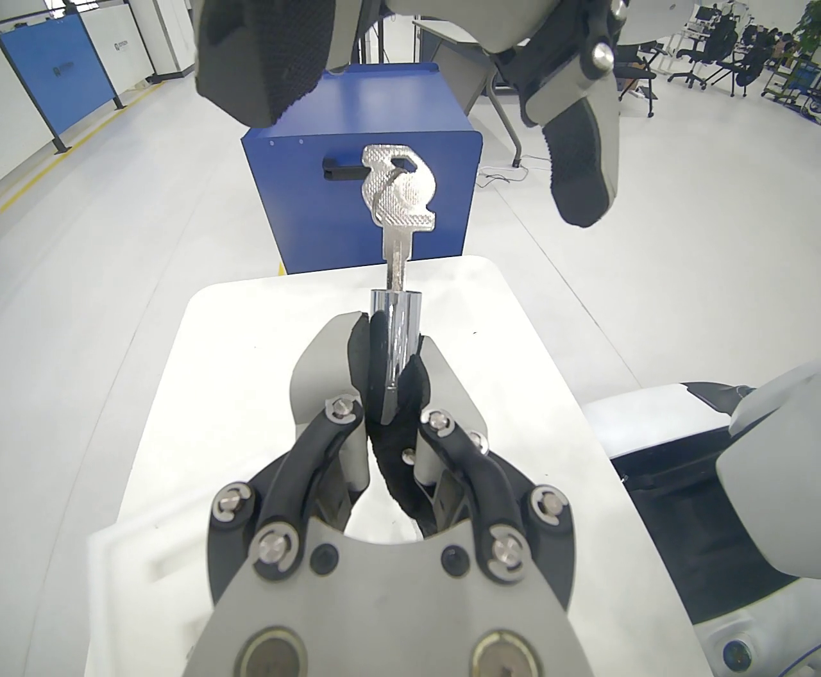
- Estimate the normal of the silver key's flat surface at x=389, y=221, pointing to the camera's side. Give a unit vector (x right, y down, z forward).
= x=0.13, y=0.17, z=-0.98
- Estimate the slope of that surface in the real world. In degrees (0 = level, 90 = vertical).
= 50 deg.
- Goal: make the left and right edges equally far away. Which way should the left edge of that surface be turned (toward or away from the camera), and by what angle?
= Turn it 3 deg away from the camera.
